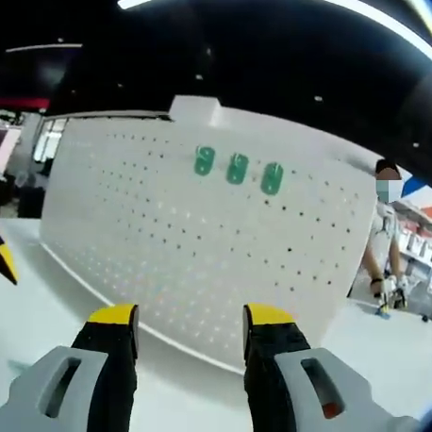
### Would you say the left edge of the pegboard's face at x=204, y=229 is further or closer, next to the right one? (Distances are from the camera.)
further

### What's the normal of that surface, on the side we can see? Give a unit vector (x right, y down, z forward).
[-0.25, -0.03, -0.97]

